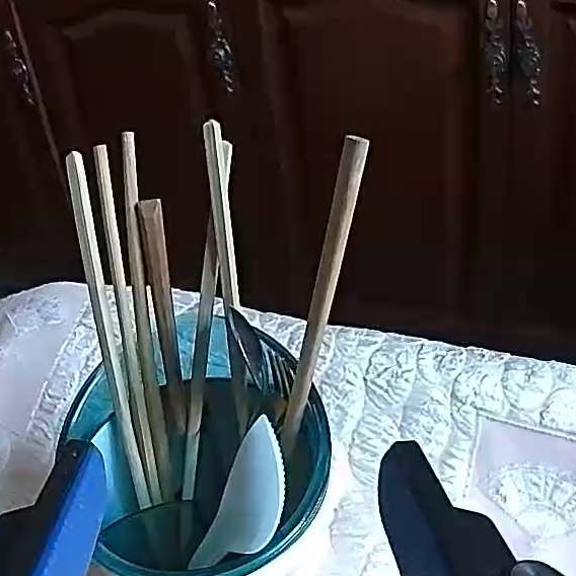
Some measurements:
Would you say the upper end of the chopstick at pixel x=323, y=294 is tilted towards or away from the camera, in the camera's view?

Towards

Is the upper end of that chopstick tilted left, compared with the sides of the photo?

No

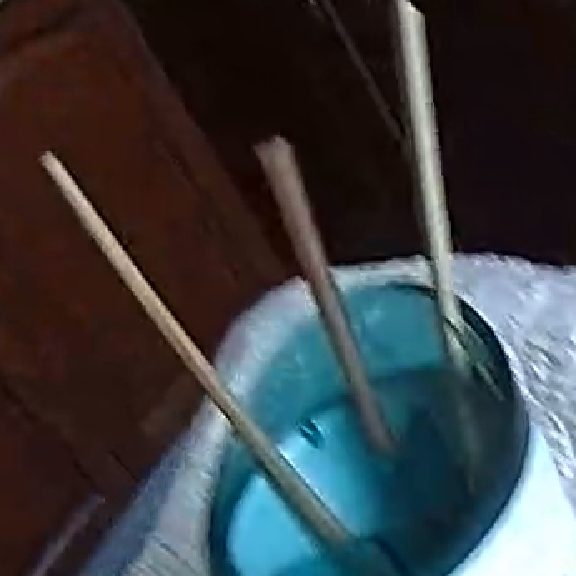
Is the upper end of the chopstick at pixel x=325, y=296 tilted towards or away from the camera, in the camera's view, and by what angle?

Towards by 8 deg

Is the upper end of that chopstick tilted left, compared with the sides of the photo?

Yes

